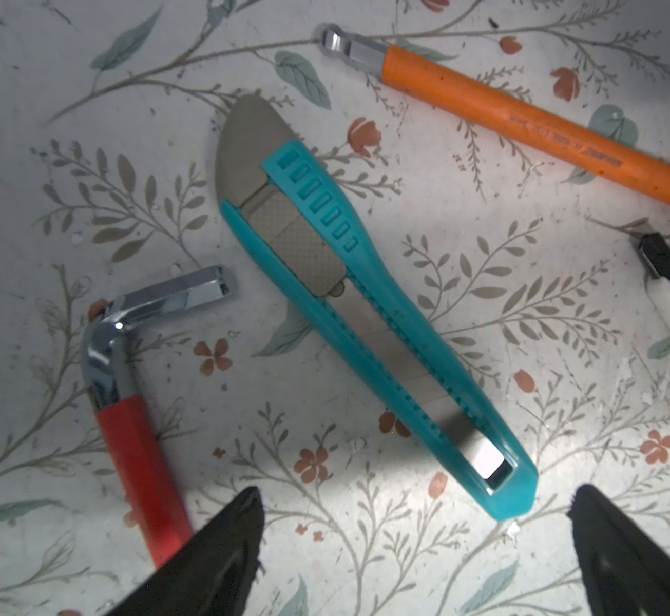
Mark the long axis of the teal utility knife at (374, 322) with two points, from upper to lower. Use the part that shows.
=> (211, 119) and (527, 511)
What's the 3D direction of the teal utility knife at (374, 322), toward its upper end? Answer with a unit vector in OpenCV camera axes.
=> (-0.65, -0.76, -0.01)
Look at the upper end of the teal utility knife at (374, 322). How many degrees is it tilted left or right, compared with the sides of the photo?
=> left by 39°
